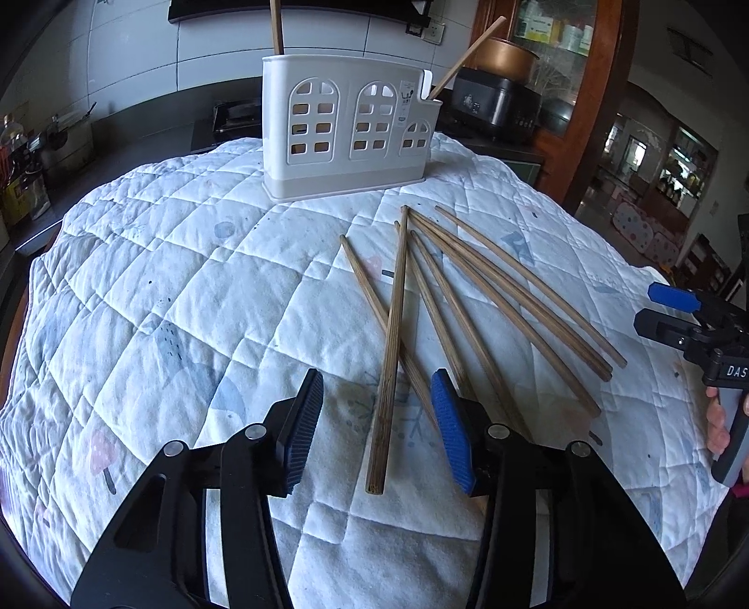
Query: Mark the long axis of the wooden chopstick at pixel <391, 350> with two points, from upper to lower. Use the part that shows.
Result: <406, 205> and <373, 494>
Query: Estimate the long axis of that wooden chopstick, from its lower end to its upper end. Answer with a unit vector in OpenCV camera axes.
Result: [0.13, -0.72, 0.69]
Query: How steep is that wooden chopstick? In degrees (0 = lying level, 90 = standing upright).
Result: 0 deg
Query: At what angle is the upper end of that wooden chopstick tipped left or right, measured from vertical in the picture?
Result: 6 deg right
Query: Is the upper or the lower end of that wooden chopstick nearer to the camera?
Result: lower
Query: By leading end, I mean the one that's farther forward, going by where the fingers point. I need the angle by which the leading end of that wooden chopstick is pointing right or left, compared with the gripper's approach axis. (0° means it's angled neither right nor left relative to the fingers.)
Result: 8 deg right
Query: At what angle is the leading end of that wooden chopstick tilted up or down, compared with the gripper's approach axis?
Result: 31 deg up
